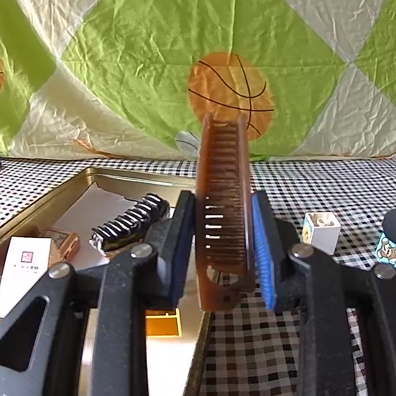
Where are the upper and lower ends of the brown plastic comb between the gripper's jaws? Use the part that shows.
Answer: column 221, row 113 and column 225, row 310
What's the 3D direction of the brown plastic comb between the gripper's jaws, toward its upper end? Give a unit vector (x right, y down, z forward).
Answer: (0.03, -0.93, 0.37)
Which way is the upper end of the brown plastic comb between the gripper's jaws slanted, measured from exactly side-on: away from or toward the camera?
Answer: away from the camera
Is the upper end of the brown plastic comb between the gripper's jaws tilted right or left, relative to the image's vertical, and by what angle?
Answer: left by 1 deg
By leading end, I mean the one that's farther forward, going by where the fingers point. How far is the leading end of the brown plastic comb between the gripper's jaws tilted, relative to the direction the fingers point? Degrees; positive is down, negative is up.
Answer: -38
